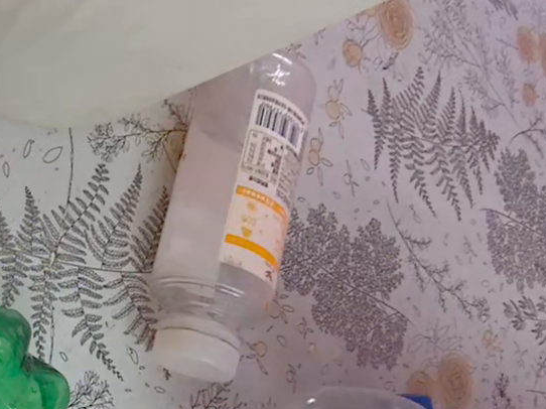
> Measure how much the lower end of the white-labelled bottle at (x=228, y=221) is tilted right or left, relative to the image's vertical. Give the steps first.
Ends: lower (x=187, y=377); upper (x=272, y=51)
Result: Left by 15°.
